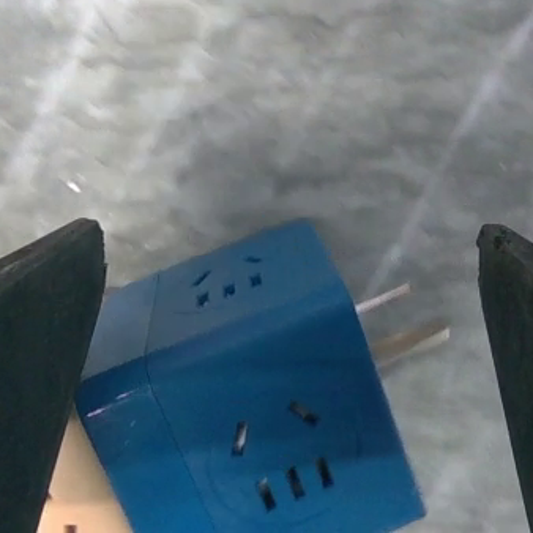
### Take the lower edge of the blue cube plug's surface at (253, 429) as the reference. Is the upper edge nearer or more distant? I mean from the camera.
Nearer

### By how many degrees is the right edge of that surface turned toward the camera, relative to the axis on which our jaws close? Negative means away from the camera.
-8

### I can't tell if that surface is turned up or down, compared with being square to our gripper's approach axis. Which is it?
Up

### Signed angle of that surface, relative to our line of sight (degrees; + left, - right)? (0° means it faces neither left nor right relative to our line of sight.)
-3

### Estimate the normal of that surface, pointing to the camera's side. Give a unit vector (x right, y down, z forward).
[0.06, 0.29, -0.96]

